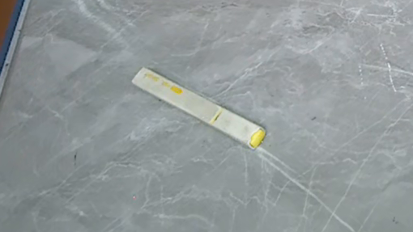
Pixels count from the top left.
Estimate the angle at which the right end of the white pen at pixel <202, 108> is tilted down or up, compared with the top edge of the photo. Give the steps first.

Ends: right <264, 140>; left <135, 74>
Result: 27° down

